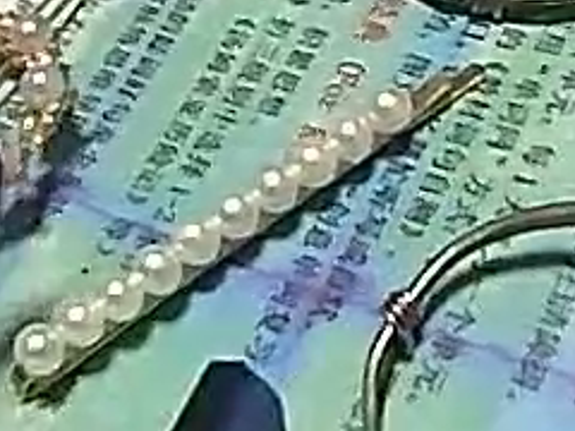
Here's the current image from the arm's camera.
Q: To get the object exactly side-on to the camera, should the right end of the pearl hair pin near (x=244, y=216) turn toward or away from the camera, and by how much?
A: Turn it 7 degrees toward the camera.
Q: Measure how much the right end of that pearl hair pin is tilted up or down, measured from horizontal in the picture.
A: 35 degrees up.
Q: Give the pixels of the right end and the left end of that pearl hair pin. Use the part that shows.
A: (x=474, y=55) and (x=15, y=378)
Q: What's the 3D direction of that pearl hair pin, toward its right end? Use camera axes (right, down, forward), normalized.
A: (0.81, -0.57, 0.15)
